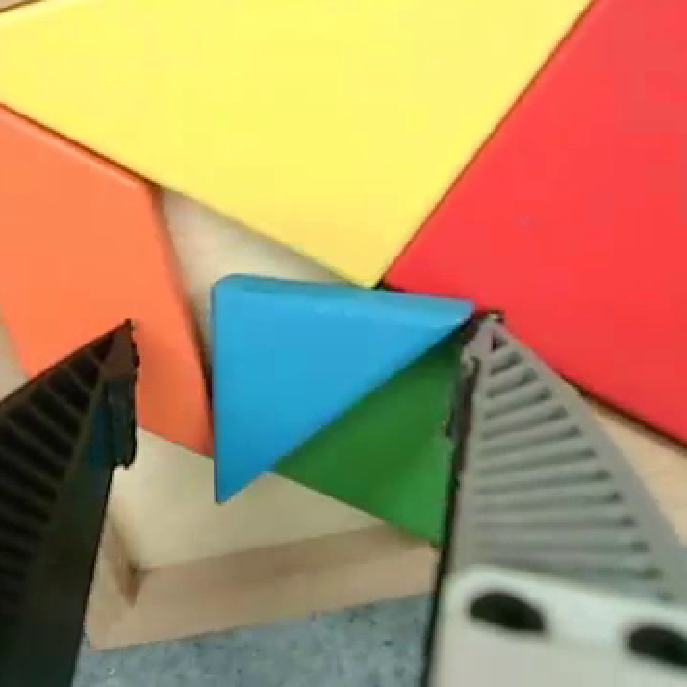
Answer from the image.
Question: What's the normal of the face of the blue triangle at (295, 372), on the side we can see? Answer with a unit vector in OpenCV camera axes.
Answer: [-0.03, 0.49, -0.87]

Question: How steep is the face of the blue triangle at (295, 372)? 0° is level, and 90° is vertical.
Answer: 11°

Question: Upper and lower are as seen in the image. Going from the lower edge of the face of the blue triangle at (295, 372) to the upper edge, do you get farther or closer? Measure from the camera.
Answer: closer

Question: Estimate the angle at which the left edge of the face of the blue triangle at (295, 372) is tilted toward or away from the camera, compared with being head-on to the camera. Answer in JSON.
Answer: {"direction": "away", "degrees": 5}

